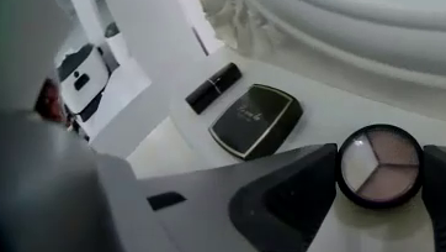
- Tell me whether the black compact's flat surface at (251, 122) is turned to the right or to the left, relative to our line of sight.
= Left.
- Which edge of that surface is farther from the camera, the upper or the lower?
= Upper.
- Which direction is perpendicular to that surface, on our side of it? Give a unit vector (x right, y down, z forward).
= x=-0.58, y=-0.57, z=-0.58
